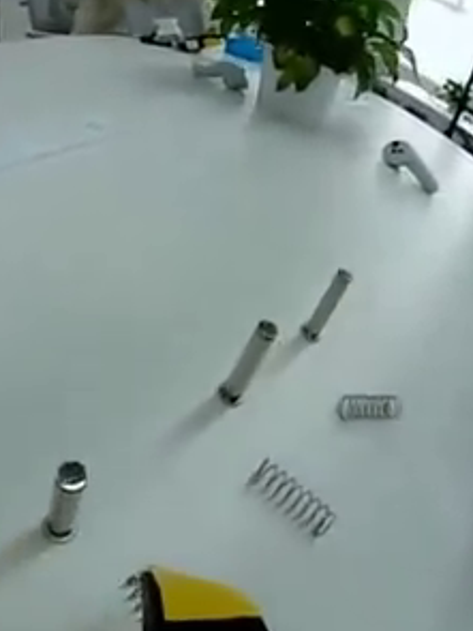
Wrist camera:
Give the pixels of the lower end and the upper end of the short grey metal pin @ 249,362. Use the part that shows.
225,402 and 271,322
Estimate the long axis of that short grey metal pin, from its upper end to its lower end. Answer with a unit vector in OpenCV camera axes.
x=-0.34, y=0.70, z=0.63
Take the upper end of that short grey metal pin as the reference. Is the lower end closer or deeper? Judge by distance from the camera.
deeper
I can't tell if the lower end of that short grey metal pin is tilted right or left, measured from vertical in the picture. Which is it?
left
